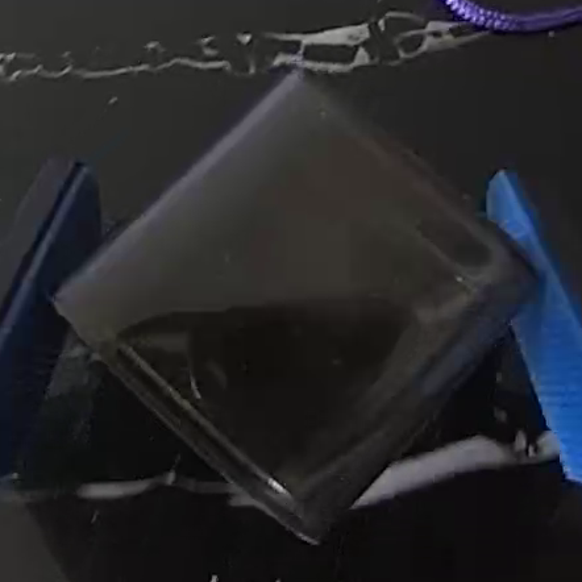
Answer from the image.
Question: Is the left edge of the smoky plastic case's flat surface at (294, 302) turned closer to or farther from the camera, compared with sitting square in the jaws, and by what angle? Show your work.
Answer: Normal (right, down, forward): [0.03, -0.22, -0.98]
Line between the fingertips: [1.00, 0.00, 0.01]
Result: 1° closer

